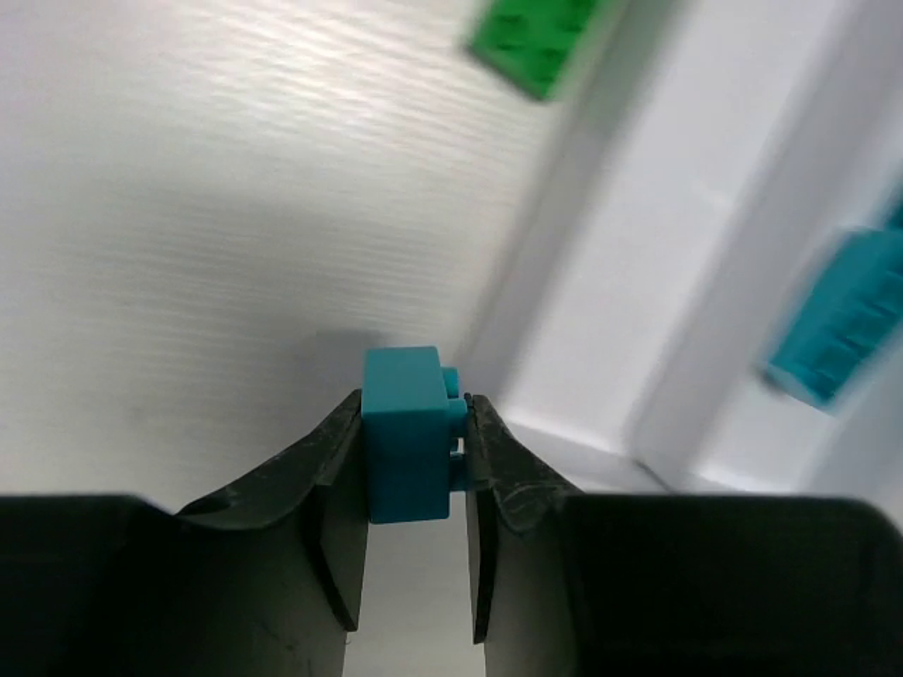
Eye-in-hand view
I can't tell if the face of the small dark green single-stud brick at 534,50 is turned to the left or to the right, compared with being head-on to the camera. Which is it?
right

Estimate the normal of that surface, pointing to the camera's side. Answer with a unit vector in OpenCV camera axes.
[0.35, 0.38, -0.86]

